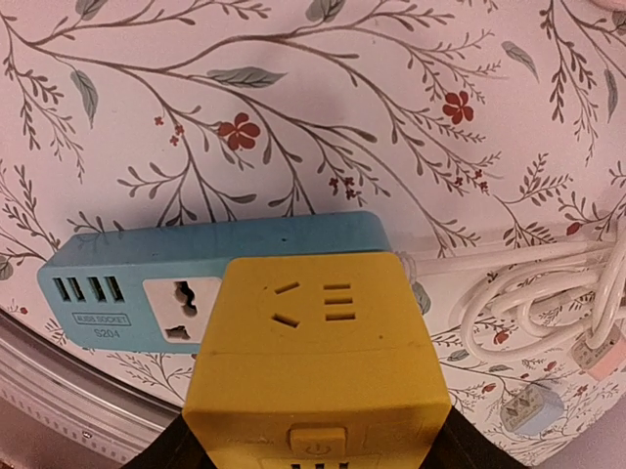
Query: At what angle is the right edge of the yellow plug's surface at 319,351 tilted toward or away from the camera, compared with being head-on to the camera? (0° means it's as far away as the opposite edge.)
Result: toward the camera by 2 degrees
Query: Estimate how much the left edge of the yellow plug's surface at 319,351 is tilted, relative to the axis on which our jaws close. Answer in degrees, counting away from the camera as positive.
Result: 0
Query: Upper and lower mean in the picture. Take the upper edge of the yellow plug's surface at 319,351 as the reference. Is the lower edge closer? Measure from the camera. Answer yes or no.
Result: yes
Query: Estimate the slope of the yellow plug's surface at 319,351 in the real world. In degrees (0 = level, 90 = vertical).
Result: 87 degrees
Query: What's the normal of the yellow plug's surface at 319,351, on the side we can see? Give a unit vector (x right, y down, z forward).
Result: x=-0.03, y=-0.87, z=-0.49
